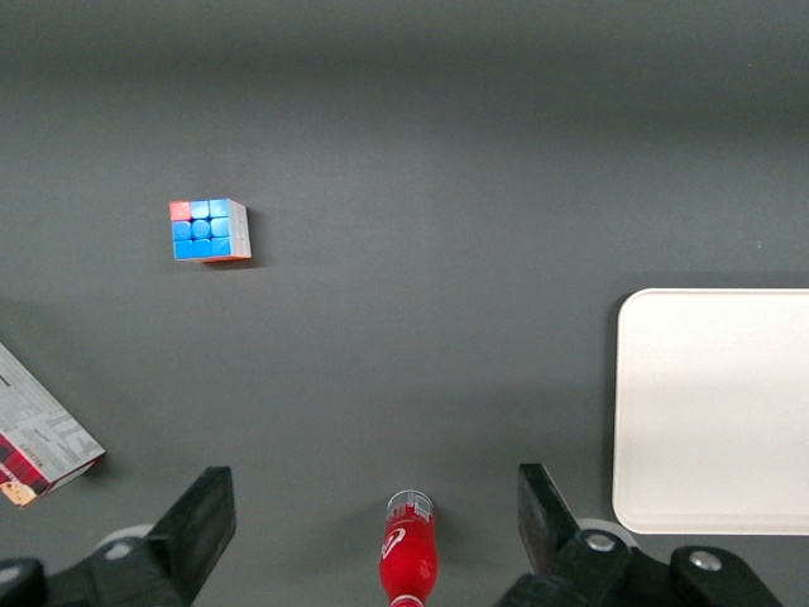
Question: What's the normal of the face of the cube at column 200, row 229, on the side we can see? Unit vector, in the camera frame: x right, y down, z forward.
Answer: (0.00, 0.04, -1.00)

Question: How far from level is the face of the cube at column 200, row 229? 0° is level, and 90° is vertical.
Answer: 1°

